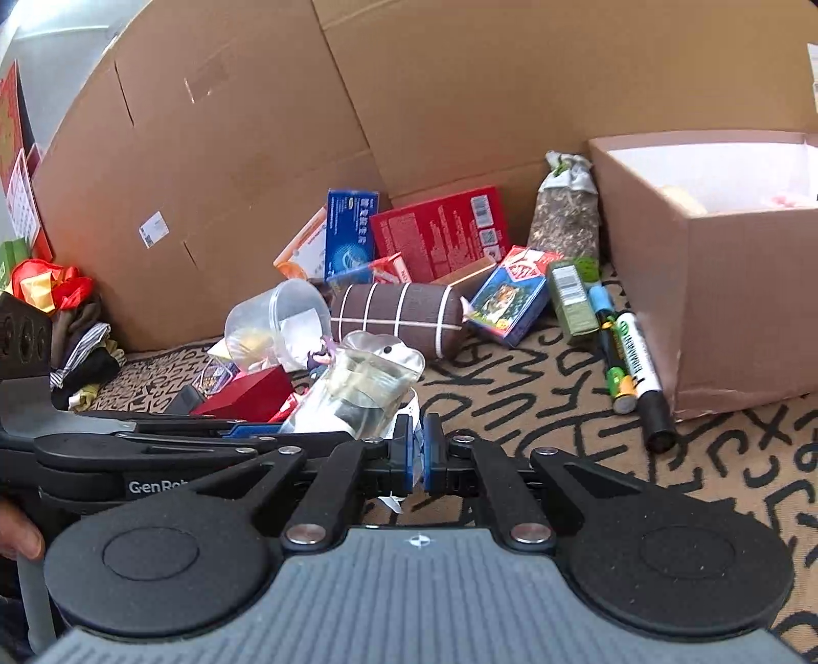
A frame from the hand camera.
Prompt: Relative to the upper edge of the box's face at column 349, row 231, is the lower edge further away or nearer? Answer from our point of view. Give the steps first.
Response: Normal (right, down, forward): x=0.09, y=0.43, z=-0.90
Result: further away

